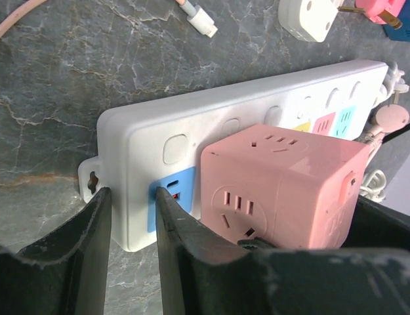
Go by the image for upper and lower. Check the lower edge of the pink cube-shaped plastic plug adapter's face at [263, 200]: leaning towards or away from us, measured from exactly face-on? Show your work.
Normal (right, down, forward): x=-0.64, y=0.26, z=-0.72
Result: Away
